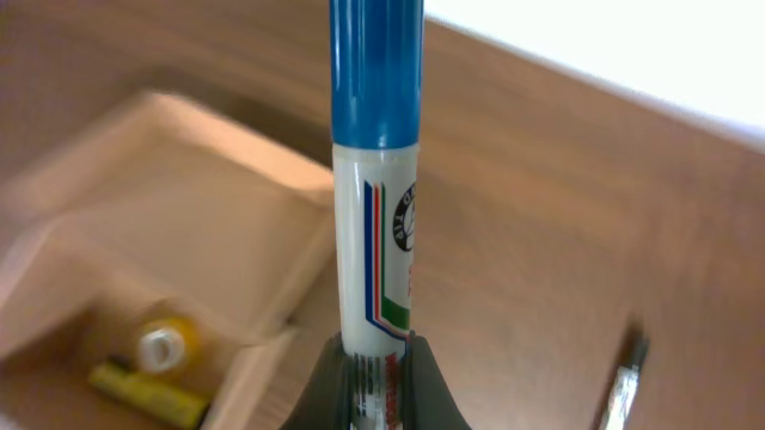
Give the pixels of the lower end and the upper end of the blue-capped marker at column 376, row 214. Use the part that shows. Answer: column 375, row 429 and column 377, row 0
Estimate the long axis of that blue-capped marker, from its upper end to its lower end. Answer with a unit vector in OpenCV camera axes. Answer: x=-0.01, y=0.96, z=0.29
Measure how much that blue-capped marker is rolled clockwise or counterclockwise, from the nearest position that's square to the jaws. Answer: 0 degrees
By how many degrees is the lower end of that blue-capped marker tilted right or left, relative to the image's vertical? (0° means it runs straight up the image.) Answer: 0 degrees
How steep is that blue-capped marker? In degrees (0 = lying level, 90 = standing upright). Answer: 25 degrees
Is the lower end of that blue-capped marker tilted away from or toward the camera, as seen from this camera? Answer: away from the camera
